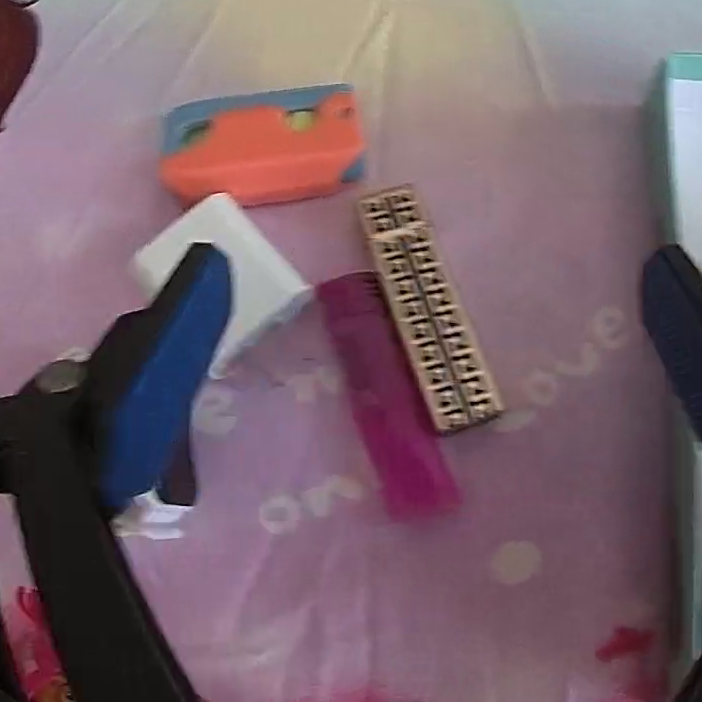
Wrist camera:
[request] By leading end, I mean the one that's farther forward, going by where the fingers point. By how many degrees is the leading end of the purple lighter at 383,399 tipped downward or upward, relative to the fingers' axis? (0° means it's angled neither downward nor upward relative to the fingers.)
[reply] 42° upward
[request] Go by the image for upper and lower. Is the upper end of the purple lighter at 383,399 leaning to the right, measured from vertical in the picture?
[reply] nope
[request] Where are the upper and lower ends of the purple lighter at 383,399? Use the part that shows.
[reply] 343,275 and 428,520
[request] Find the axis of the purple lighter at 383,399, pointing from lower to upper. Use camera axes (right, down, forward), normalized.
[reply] x=-0.28, y=-0.94, z=0.17
